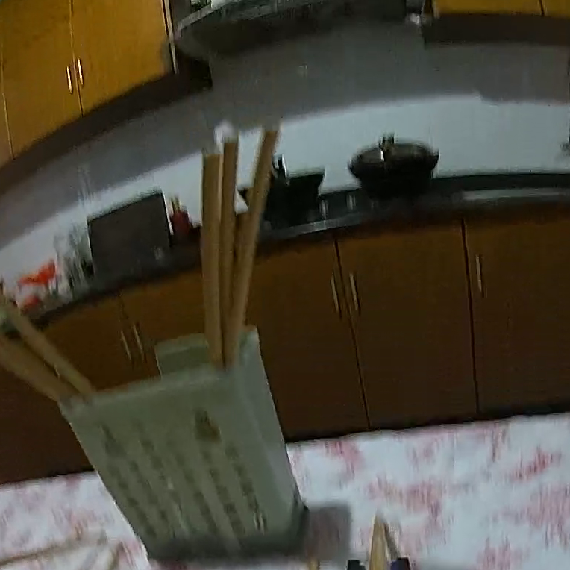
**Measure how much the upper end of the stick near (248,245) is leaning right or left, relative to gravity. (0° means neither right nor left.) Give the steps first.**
Ends: upper (272,128); lower (231,364)
Axis, lower to upper (right, down, forward): x=0.17, y=-0.90, z=-0.40
Up: x=-0.22, y=-0.96, z=-0.17
Result: right by 21 degrees

